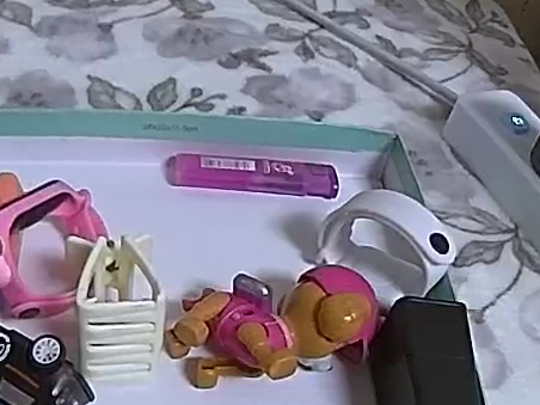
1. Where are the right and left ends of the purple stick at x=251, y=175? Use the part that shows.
x=339, y=182 and x=163, y=169
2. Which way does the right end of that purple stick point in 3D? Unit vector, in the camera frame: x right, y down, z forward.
(0.99, 0.07, 0.14)
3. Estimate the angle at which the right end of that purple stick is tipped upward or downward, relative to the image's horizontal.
4° down
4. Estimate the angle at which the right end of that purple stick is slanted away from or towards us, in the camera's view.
7° away
